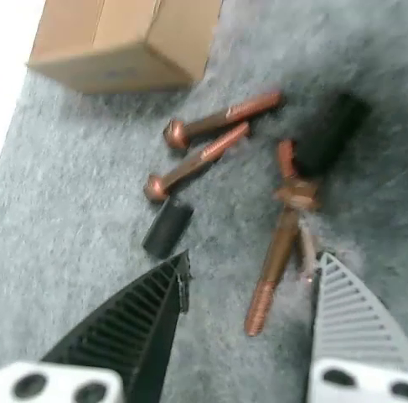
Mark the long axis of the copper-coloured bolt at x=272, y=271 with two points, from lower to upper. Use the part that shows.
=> x=250, y=335 and x=294, y=209
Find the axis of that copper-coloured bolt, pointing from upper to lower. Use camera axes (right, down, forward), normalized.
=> [-0.28, 0.94, 0.20]
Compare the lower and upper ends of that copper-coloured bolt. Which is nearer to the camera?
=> The upper end
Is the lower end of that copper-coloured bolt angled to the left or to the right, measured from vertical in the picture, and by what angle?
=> To the left by 19 degrees
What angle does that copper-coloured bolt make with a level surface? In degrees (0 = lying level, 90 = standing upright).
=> 9 degrees
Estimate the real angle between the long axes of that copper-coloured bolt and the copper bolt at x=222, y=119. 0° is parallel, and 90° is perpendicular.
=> 58 degrees
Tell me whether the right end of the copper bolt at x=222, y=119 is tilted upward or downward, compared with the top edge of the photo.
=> Upward
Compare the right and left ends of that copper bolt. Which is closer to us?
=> The right end
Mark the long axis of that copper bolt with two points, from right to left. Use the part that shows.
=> x=281, y=95 and x=165, y=141
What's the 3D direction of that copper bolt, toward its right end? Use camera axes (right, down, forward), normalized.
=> [0.80, -0.20, -0.57]
